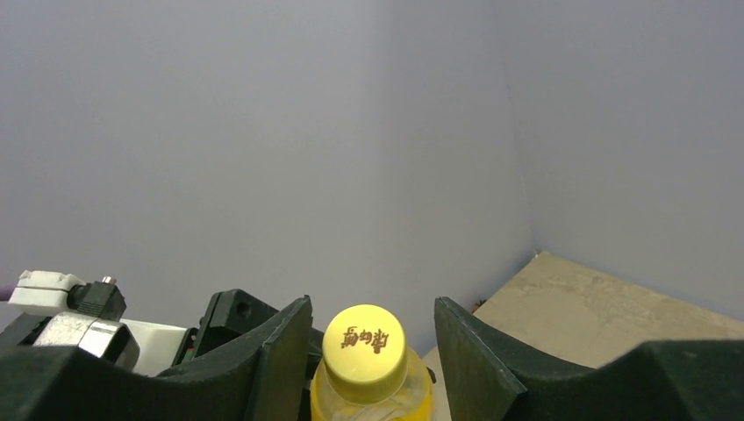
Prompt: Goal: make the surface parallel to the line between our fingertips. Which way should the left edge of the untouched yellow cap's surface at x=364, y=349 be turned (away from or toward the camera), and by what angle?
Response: turn it toward the camera by 4°

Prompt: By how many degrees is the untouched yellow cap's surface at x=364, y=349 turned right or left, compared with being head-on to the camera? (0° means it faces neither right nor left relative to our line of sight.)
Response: left by 6°

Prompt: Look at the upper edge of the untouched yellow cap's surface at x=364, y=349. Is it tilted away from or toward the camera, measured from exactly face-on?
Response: away

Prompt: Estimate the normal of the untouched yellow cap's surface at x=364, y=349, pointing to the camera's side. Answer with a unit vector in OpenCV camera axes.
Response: [-0.07, -0.74, -0.67]

